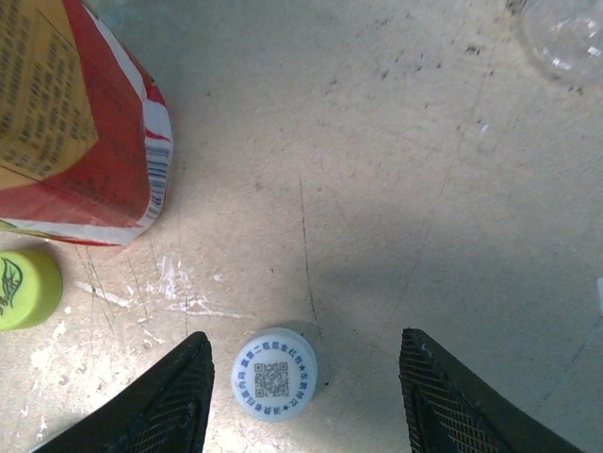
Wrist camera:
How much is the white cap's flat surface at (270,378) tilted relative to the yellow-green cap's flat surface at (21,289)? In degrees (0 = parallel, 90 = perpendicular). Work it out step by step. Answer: Normal (right, down, forward): [-0.03, -0.27, -0.96]
Other normal: [0.02, -0.12, -0.99]
Result: 9°
